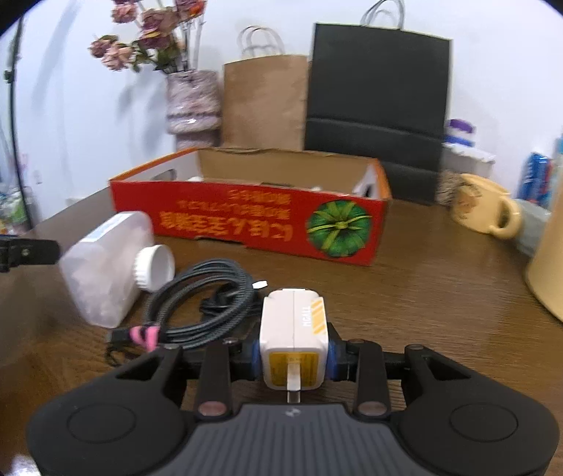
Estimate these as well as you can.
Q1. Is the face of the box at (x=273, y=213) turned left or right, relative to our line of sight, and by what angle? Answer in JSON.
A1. {"direction": "left", "degrees": 18}

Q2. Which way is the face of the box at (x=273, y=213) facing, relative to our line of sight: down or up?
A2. down

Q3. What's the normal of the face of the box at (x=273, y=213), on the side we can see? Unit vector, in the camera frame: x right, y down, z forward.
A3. x=-0.26, y=0.48, z=-0.84

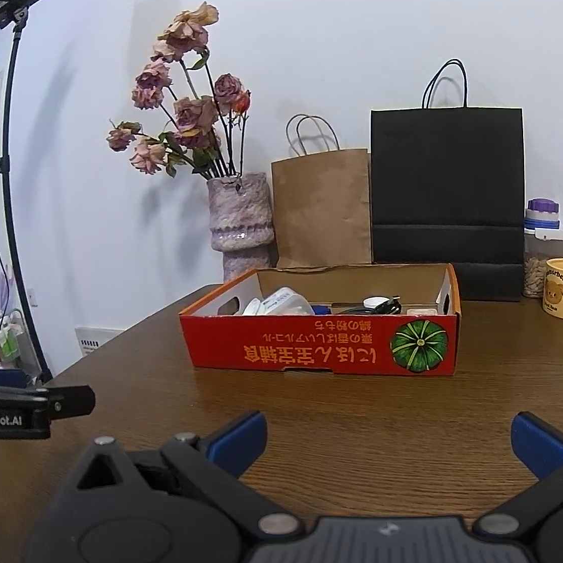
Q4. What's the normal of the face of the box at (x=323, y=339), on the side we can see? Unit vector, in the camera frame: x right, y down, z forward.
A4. x=-0.36, y=0.31, z=-0.88

